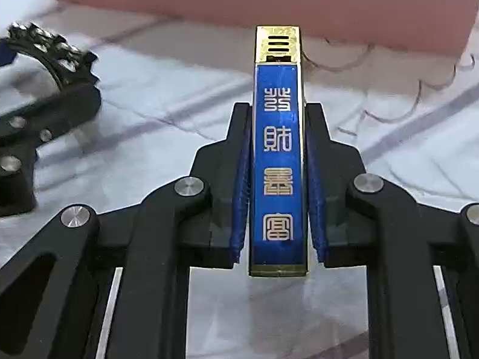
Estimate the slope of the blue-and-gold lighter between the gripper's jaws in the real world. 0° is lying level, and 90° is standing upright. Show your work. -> Ends: upper (280, 26); lower (277, 276)
Axis, lower to upper (right, down, forward): x=0.06, y=-0.98, z=0.21
Up: x=-0.23, y=-0.31, z=-0.92
Result: 5°.
